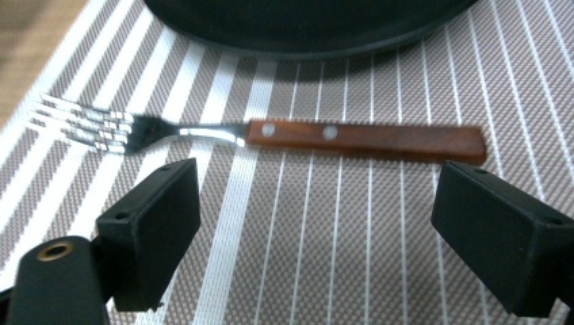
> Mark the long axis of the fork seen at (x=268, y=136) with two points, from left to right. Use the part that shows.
(x=29, y=128) and (x=487, y=144)
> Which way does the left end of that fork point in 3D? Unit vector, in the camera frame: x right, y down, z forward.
(-0.97, -0.06, 0.25)
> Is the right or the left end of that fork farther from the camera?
left
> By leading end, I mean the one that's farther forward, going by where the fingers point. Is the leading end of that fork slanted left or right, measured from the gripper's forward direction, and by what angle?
left by 75 deg
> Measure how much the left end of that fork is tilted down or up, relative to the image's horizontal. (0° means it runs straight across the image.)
up by 2 deg
